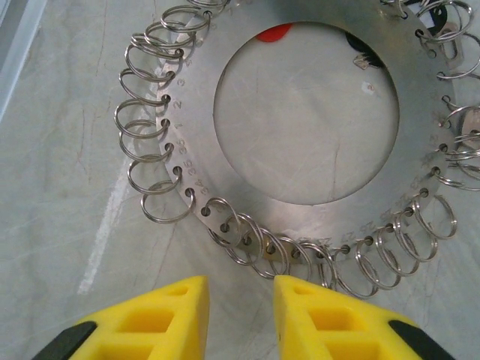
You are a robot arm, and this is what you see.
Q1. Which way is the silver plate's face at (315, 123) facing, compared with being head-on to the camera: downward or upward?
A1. Up

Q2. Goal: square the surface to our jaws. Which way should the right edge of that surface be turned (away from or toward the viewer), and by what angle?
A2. Turn it 1° toward the viewer

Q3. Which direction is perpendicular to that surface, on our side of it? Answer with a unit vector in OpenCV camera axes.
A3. [0.02, -0.08, -1.00]

